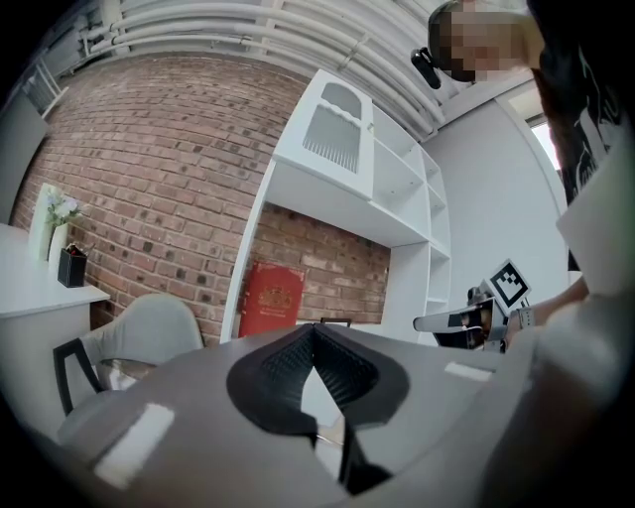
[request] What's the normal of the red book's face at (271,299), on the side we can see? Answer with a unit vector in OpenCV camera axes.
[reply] [0.41, -0.09, -0.90]
